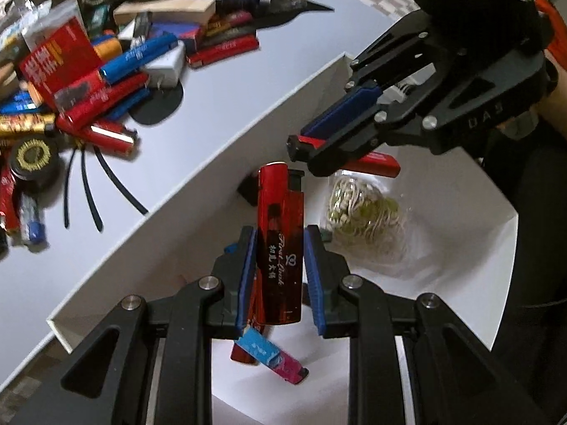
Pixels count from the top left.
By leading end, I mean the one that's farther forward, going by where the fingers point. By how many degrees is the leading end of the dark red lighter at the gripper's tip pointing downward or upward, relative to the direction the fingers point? 62 degrees up
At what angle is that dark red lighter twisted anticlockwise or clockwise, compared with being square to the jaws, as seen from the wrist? 3 degrees anticlockwise
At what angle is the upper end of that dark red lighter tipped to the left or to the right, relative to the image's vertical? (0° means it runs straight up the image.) 3 degrees left
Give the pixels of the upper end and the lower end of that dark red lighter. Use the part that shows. x=276, y=161 and x=284, y=324
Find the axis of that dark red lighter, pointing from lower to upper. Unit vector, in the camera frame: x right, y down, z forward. (-0.05, -1.00, 0.05)
